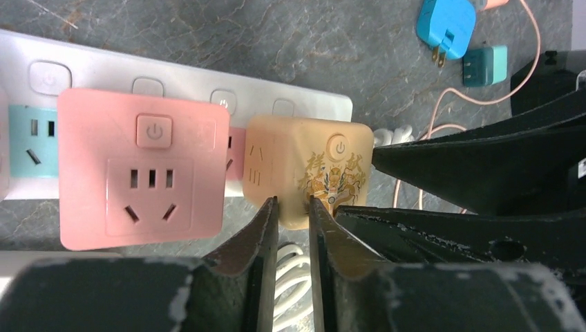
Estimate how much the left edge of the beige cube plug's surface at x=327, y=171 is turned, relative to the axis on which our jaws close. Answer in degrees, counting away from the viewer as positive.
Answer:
-29
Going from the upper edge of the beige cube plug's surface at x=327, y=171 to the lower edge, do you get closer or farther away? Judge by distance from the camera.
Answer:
Farther away.
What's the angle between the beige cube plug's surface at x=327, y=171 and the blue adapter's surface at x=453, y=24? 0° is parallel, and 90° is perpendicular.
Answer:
3°.
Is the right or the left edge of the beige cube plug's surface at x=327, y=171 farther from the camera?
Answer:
Right.
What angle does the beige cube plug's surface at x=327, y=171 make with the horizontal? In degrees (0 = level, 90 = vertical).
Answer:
1°.
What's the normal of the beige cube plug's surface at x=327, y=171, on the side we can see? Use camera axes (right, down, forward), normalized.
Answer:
x=0.48, y=0.14, z=-0.87
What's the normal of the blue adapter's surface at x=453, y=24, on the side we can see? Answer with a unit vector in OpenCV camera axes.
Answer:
x=0.47, y=0.19, z=-0.86
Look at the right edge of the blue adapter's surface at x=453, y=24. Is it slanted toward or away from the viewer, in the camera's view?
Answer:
Away.
